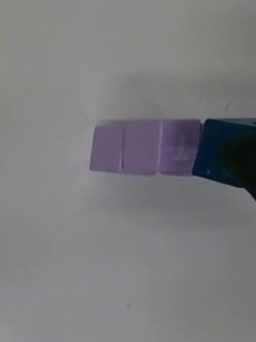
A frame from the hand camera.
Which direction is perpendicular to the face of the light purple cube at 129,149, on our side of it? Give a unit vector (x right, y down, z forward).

[-0.75, -0.01, -0.66]

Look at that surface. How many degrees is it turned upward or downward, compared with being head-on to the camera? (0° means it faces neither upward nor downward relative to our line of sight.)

up by 3°

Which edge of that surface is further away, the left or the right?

left

